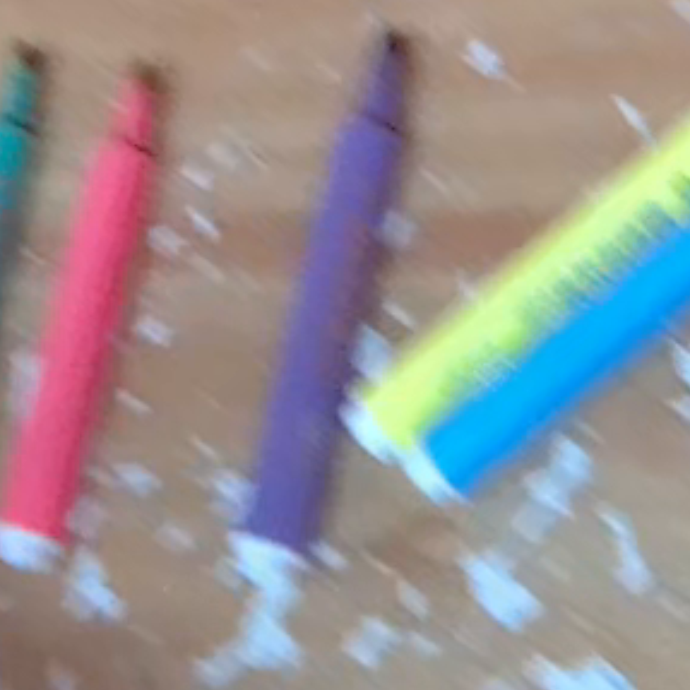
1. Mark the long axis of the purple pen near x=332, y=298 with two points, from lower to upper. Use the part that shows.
x=266, y=570 and x=395, y=32
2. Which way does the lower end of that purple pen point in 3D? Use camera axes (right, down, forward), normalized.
(-0.23, 0.92, -0.31)
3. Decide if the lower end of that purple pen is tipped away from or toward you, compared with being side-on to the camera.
toward
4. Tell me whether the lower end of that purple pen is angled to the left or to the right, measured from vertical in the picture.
left
